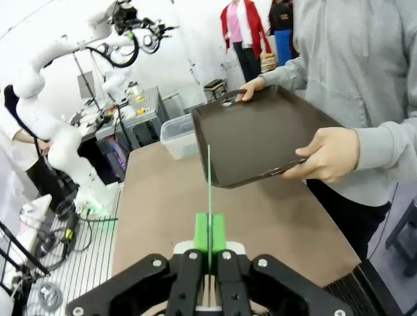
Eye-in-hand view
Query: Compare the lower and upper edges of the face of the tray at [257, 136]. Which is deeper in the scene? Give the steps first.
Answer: Normal (right, down, forward): x=-0.26, y=-0.79, z=-0.55
Result: the upper edge
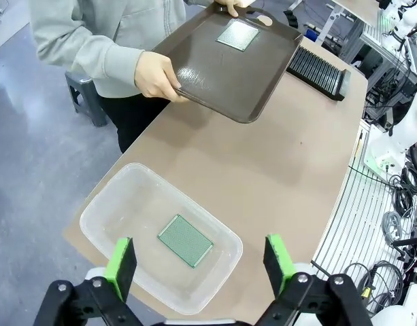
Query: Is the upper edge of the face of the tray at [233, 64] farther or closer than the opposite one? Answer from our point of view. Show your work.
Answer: Normal (right, down, forward): x=0.02, y=-0.41, z=-0.91
Result: farther
